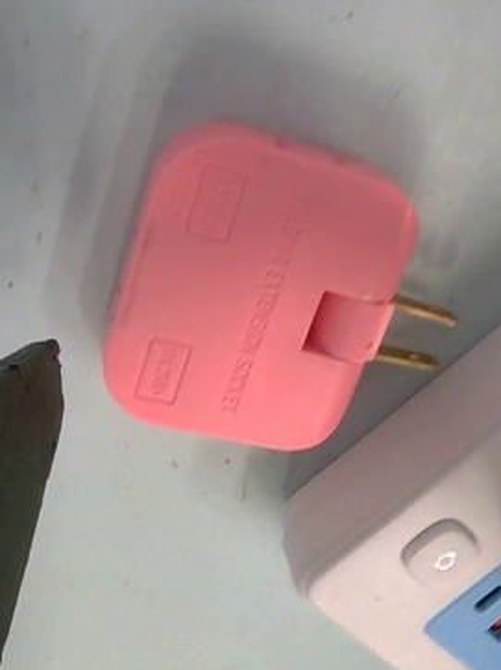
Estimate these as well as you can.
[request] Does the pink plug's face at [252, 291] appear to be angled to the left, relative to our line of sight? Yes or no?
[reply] No
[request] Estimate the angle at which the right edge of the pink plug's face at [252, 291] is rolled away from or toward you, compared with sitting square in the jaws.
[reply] Away by 12 degrees
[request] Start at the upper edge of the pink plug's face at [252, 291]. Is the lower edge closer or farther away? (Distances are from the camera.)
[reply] Farther away
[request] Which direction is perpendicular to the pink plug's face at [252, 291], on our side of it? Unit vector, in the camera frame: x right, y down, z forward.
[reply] x=0.15, y=0.45, z=-0.88
